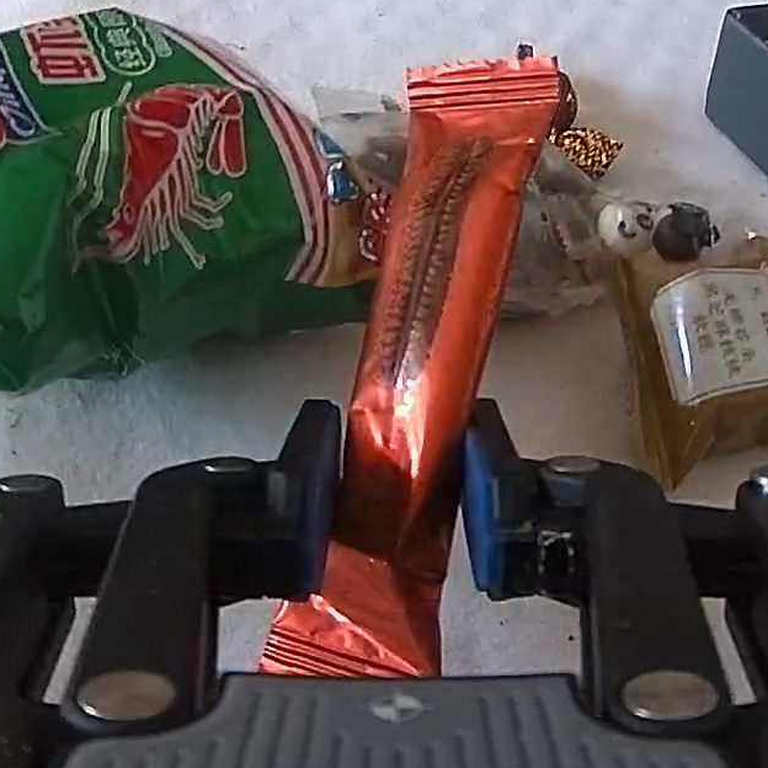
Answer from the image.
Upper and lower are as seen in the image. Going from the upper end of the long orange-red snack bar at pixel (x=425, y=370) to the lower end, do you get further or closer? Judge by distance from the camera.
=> Closer
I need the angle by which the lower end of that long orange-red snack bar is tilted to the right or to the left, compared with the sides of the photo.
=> To the left by 12 deg
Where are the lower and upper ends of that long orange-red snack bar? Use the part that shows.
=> (x=355, y=694) and (x=491, y=41)
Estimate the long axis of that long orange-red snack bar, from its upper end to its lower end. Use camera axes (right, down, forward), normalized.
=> (-0.21, 0.95, -0.21)
